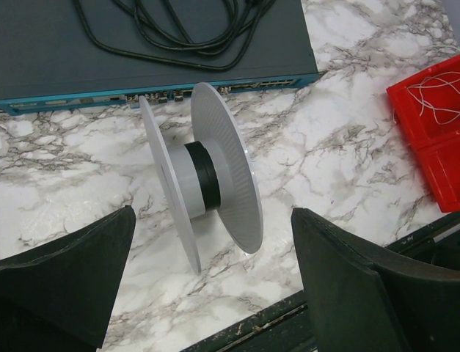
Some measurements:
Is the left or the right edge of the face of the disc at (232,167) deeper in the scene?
The left edge
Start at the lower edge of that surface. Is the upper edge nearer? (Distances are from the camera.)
Yep
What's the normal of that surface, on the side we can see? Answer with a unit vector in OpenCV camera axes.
x=-0.91, y=0.28, z=-0.31
